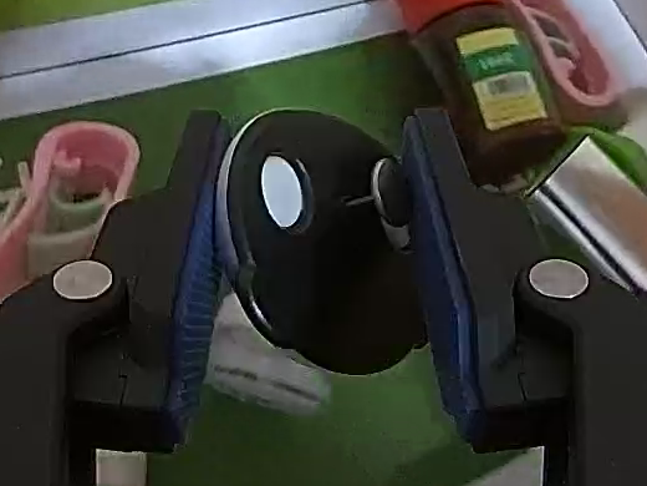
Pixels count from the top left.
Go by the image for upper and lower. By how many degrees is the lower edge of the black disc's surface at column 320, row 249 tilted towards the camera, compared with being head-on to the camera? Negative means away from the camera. 3
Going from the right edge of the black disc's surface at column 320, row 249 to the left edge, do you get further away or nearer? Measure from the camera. Nearer
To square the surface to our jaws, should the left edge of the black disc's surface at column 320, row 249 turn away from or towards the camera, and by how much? Turn it 35 degrees away from the camera
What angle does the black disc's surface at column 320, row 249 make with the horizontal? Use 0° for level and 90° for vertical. 25 degrees
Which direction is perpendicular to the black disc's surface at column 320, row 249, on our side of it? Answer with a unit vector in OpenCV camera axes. x=0.60, y=-0.06, z=-0.80
